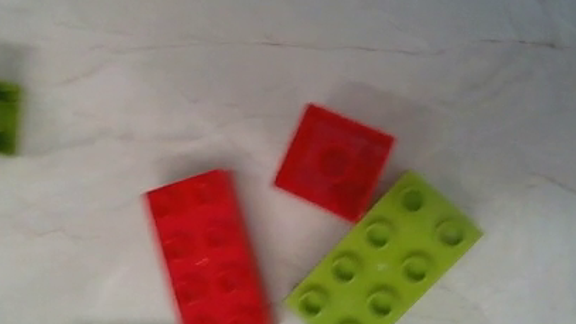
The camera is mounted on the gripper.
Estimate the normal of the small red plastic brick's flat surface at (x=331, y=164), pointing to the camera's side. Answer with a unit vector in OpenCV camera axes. (-0.16, 0.01, -0.99)
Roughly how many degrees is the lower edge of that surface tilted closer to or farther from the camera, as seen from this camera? Farther by 1°
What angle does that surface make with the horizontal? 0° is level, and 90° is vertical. 3°
